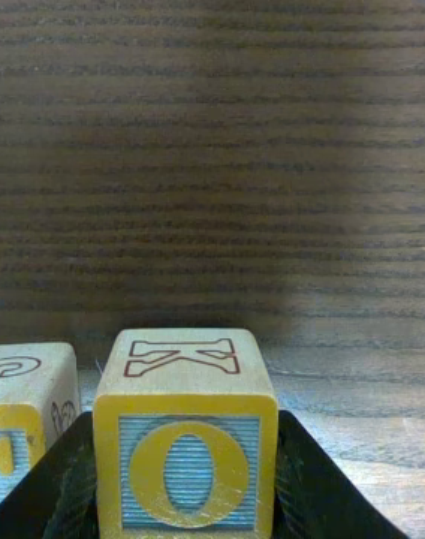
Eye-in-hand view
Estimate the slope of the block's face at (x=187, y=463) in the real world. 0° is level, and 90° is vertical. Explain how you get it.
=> Normal (right, down, forward): x=0.09, y=0.15, z=-0.98
Up: x=0.08, y=0.20, z=-0.98
Result: 3°
